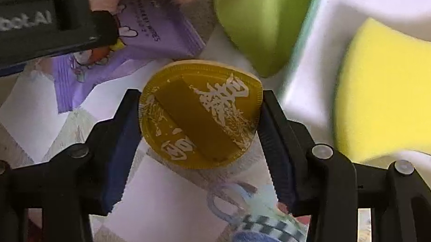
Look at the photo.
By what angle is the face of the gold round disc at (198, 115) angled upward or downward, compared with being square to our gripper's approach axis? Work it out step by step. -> Normal (right, down, forward): (0.05, 0.57, -0.82)
Fingers: (-0.06, -0.57, 0.82)
Result: 0 deg
